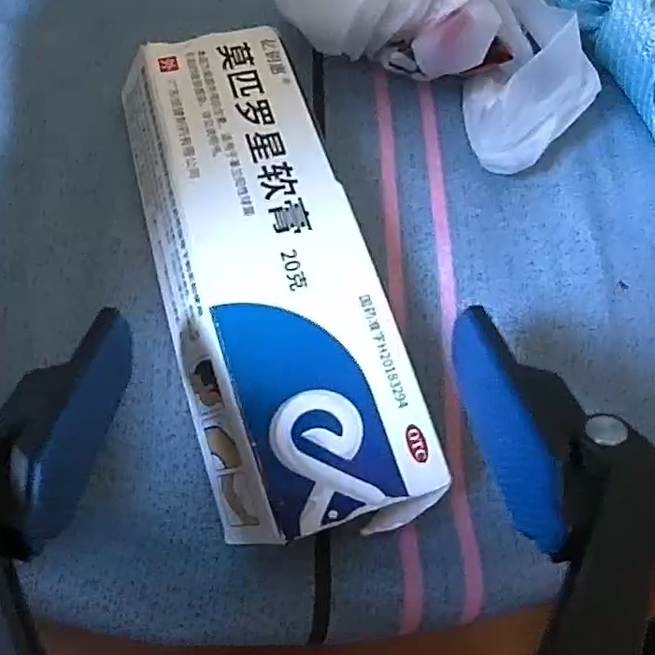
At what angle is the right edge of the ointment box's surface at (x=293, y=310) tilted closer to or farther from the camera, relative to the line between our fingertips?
Farther by 3 degrees

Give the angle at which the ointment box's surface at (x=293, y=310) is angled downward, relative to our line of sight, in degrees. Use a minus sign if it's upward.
-13

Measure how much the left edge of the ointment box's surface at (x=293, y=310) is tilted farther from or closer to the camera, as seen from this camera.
Closer by 4 degrees

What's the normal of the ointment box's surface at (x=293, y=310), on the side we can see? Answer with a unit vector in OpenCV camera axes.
x=0.12, y=-0.20, z=-0.97

